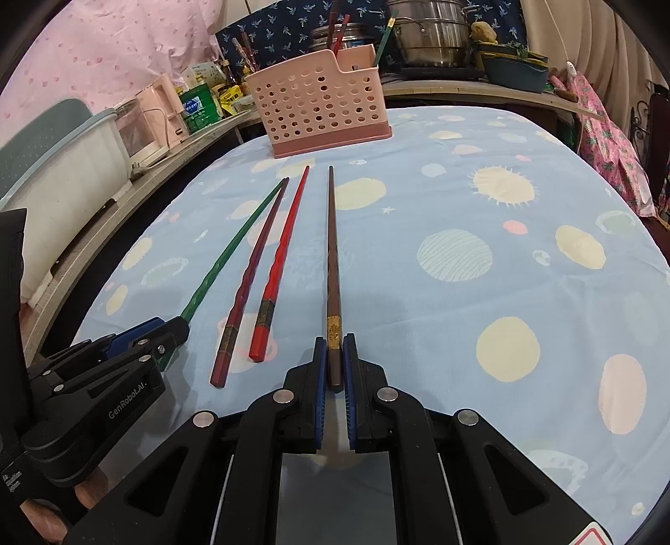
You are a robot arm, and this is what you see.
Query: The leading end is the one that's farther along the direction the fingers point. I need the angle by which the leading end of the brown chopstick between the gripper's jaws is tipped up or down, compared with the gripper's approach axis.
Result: Up by 32°.
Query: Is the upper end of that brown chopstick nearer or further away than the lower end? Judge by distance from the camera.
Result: Further away.
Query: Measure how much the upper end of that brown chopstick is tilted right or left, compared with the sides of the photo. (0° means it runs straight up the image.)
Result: Left by 1°.
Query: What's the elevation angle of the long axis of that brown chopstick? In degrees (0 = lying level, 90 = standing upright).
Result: 1°.
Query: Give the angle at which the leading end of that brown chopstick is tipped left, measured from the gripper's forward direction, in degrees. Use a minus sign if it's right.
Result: 2
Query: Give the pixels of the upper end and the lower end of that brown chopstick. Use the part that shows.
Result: (331, 166) and (335, 392)
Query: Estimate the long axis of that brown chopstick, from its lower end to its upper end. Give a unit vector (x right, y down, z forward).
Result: (-0.02, -0.71, 0.71)
